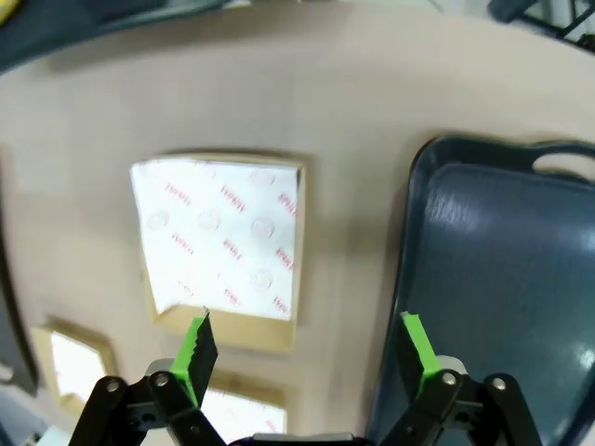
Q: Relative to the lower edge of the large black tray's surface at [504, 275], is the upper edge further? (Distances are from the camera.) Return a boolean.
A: False
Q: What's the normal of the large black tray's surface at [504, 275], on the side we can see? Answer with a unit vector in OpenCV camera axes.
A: [-0.16, 0.21, -0.97]
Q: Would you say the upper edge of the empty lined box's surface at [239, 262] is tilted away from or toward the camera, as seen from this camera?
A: Toward
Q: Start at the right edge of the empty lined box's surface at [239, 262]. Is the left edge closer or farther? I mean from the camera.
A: Farther
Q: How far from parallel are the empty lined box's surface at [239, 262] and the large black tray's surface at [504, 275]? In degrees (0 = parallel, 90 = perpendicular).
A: 1 degree
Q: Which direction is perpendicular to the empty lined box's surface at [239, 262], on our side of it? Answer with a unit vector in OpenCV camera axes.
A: [-0.16, 0.22, -0.96]
